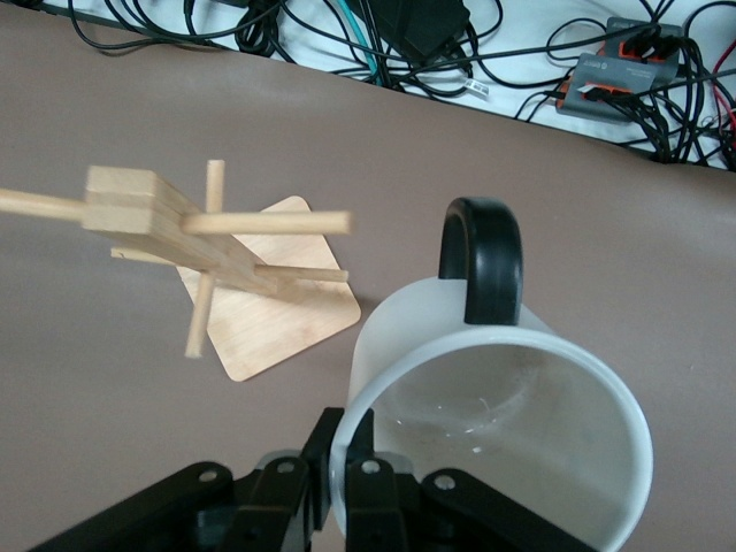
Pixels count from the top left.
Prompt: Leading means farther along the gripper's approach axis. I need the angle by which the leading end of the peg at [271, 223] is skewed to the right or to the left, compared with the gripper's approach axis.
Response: left by 70°

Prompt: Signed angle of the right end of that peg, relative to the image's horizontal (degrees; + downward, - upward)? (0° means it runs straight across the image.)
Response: -1

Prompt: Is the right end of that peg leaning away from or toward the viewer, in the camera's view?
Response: toward

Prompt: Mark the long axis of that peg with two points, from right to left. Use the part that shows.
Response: [353, 222] and [183, 225]

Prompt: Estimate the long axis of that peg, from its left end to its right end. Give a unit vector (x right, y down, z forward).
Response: [0.93, 0.03, -0.36]

